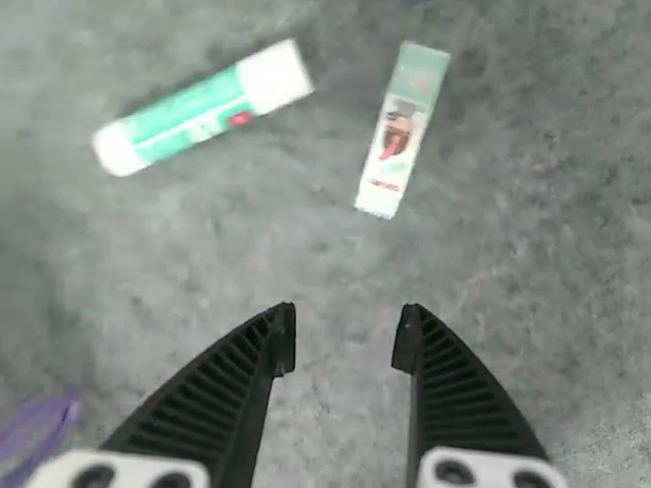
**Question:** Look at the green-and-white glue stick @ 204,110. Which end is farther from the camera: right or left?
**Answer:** Left

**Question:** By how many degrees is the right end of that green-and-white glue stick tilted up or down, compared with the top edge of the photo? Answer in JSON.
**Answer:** {"direction": "up", "degrees": 26}

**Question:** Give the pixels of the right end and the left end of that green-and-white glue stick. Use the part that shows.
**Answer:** 303,62 and 99,161

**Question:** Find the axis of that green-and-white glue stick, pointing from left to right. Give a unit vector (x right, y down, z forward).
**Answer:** (0.91, -0.37, -0.19)

